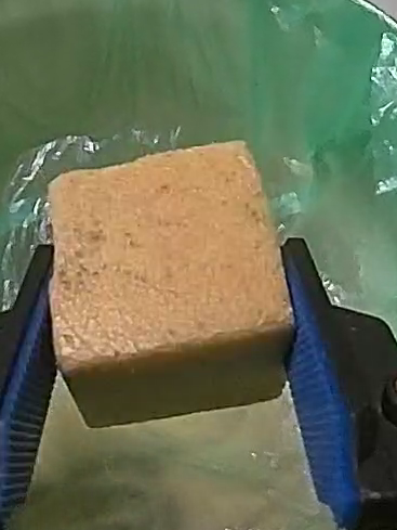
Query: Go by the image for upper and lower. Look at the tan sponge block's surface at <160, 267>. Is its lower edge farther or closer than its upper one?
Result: Closer
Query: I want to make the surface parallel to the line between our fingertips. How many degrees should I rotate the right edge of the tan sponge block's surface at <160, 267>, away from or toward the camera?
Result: Turn it 4 degrees away from the camera
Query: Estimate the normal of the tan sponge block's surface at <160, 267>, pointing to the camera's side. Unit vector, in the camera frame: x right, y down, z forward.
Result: (-0.03, -0.46, -0.89)
